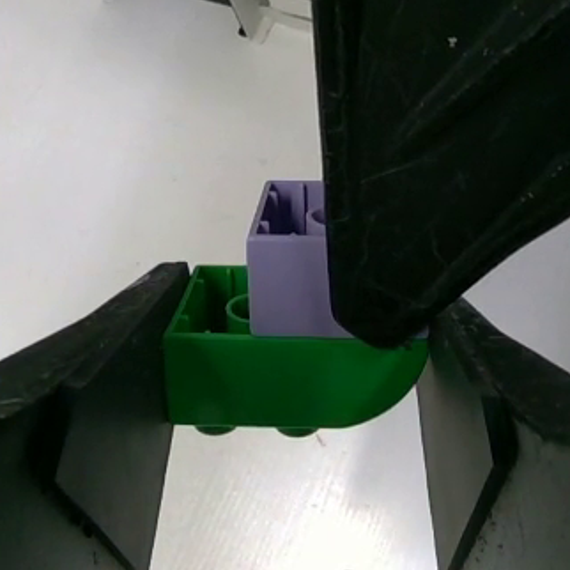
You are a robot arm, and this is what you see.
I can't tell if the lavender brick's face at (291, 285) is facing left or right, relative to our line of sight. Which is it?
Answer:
Left.
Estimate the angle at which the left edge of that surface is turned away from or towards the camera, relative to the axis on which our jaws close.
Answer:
Away by 6°.
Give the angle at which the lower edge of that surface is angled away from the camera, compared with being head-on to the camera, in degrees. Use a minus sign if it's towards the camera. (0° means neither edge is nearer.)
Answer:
24
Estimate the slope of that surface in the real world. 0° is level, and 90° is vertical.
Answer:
38°.
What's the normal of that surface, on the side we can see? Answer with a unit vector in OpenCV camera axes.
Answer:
(-0.17, 0.39, -0.90)
